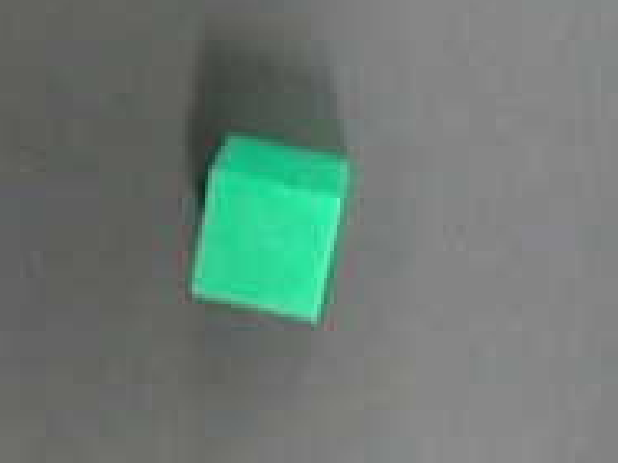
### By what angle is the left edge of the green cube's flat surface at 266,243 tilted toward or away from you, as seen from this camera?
away by 9°

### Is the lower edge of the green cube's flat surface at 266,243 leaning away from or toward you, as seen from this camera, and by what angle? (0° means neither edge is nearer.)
away by 18°

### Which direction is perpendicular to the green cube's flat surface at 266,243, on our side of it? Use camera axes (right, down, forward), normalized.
x=-0.12, y=0.29, z=-0.95

